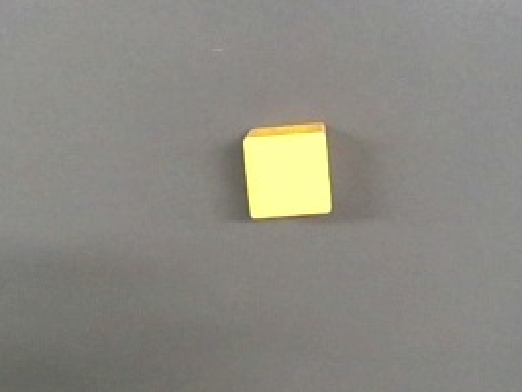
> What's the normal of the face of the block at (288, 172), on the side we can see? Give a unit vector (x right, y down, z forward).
(-0.04, 0.09, -0.99)
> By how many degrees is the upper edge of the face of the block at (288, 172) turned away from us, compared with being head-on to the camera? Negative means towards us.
-4
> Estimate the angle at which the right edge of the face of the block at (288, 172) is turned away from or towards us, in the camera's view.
0 degrees
